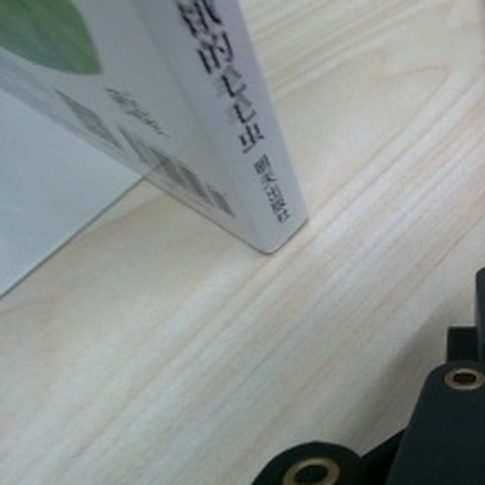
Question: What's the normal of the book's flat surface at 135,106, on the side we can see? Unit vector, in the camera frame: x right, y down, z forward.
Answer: [-0.65, 0.72, -0.24]

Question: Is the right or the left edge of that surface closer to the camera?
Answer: Right

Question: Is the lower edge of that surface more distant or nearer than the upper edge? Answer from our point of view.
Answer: More distant

